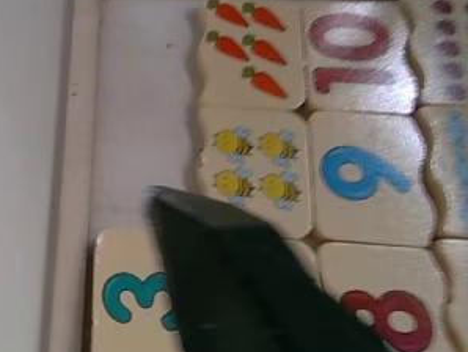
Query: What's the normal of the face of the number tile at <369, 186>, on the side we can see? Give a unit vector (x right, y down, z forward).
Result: x=0.24, y=-0.33, z=-0.91
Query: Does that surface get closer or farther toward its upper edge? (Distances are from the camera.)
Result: Farther.
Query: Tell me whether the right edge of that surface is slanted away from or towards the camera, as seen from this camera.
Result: Away.
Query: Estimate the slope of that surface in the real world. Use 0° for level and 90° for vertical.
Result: 0 deg.
